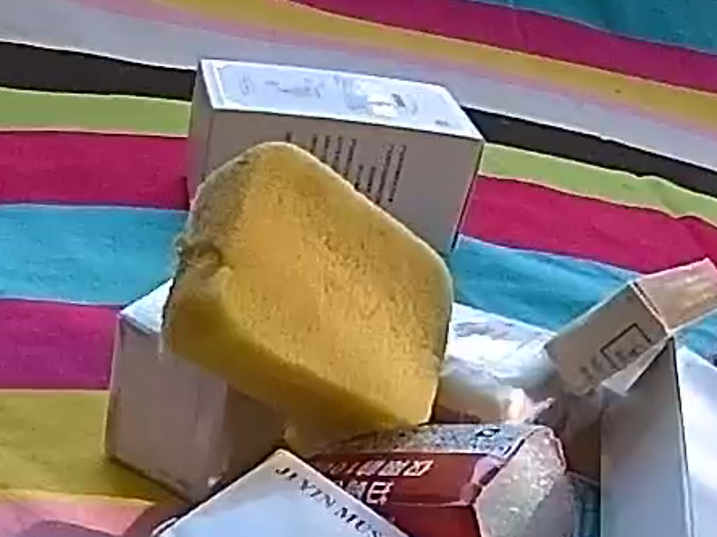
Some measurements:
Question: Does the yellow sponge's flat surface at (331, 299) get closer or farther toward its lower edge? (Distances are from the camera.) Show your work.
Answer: Normal (right, down, forward): (0.71, -0.21, -0.68)
Result: closer

